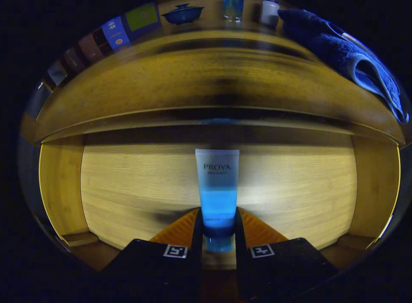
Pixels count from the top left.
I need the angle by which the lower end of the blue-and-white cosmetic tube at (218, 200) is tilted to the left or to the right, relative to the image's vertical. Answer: 3 deg right
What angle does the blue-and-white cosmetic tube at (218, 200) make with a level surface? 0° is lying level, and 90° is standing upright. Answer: 11 deg
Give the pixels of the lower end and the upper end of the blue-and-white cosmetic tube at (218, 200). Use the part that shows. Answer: (221, 251) and (216, 148)
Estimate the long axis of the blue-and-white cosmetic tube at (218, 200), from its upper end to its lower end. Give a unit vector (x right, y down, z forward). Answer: [0.04, 1.00, 0.03]
